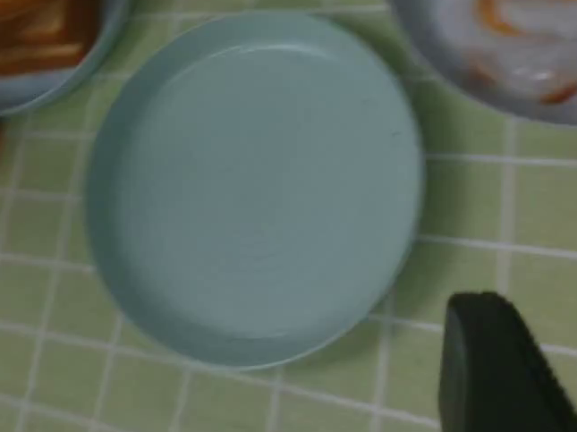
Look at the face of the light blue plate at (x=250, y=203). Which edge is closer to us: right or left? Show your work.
Normal (right, down, forward): x=-0.40, y=-0.23, z=-0.89
Result: the right edge
